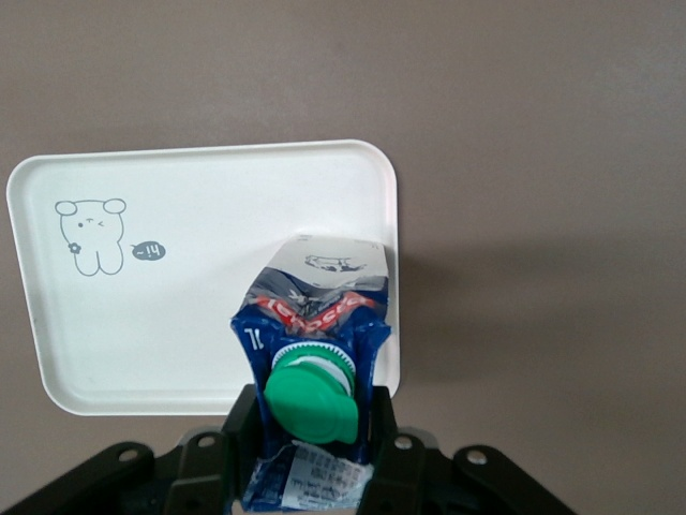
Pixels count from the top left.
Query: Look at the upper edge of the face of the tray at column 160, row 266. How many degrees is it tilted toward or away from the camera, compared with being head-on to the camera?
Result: toward by 13°
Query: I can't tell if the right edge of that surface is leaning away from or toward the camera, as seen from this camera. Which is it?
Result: toward
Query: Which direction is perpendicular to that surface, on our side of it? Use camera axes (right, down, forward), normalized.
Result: (-0.07, 0.18, -0.98)
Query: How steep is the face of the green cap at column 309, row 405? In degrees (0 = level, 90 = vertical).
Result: 8°
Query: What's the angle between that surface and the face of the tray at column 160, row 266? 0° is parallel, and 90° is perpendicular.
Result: 7°
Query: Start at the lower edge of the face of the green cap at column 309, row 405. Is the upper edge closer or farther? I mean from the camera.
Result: closer
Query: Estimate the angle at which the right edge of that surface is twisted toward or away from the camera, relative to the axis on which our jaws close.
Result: toward by 11°
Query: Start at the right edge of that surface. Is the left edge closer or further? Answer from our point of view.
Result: further
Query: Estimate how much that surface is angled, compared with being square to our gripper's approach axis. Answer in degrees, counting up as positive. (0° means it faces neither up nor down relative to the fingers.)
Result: -6
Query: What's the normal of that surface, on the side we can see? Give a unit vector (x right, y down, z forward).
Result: (-0.19, 0.22, -0.96)
